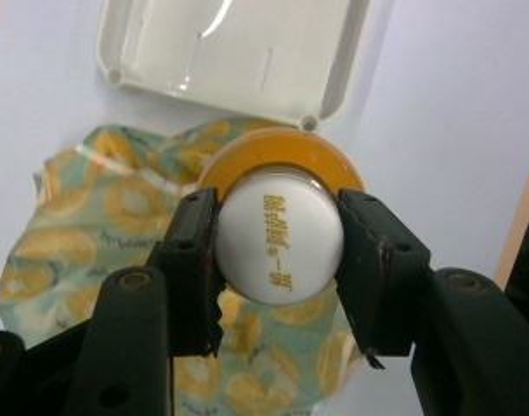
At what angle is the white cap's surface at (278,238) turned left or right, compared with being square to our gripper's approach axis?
5 degrees left
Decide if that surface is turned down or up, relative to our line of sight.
Down
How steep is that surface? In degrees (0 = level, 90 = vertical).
5 degrees
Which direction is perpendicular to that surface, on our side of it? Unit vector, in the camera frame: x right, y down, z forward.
x=-0.02, y=0.17, z=-0.99
